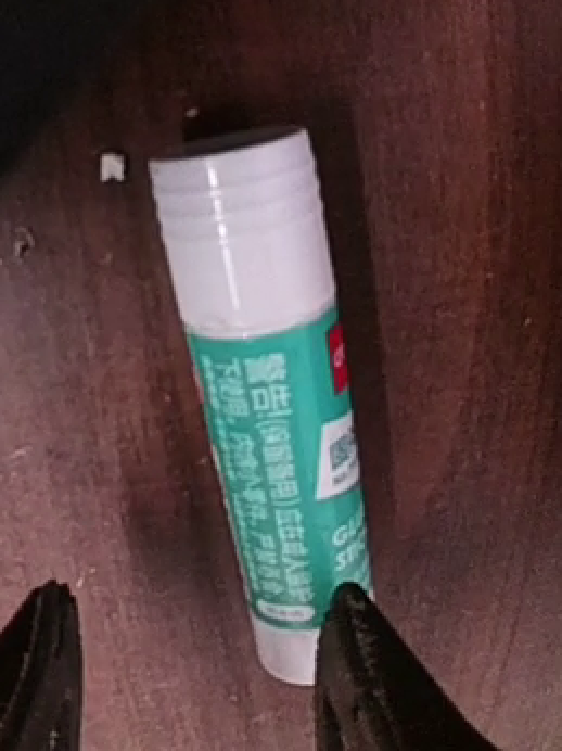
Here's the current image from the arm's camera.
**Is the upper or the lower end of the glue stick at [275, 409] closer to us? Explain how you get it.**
Ends: upper [230, 133]; lower [314, 685]
Axis, lower to upper (right, down, forward): (-0.14, -0.89, -0.44)
Result: upper

